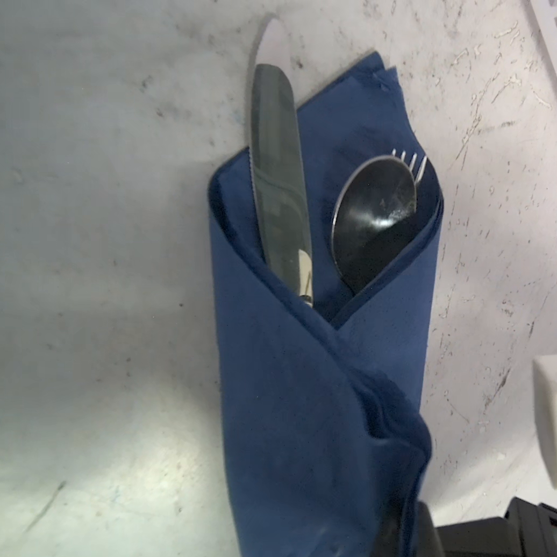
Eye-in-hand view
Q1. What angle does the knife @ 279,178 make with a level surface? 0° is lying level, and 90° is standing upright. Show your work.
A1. Ends: upper 262,16; lower 292,307
Axis, lower to upper (right, down, forward): [-0.09, -1.00, -0.01]
Up: [0.36, 0.12, -0.93]
Result: 8 degrees

